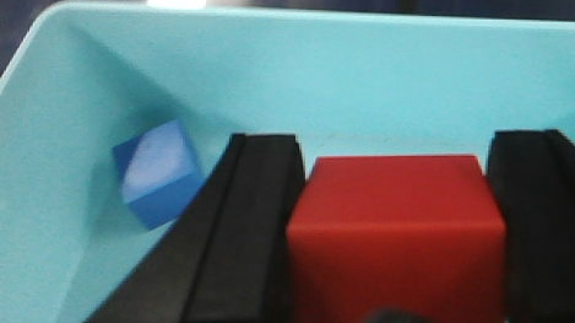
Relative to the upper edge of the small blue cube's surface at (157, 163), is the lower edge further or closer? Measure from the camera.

closer

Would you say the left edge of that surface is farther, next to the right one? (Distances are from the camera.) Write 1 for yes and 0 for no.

1

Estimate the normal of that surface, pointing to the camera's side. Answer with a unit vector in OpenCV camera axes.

[-0.12, -0.41, -0.91]

